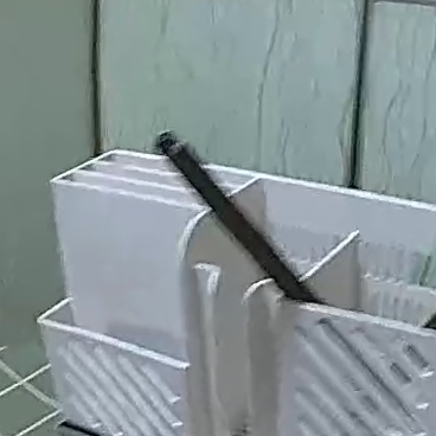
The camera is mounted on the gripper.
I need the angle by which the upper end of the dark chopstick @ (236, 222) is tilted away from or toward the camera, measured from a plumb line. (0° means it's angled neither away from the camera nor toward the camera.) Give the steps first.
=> Ends: upper (162, 133); lower (312, 310)
Axis, lower to upper (right, down, forward): [-0.61, -0.70, -0.38]
Up: [-0.02, -0.93, -0.37]
Result: Toward the camera by 7°.
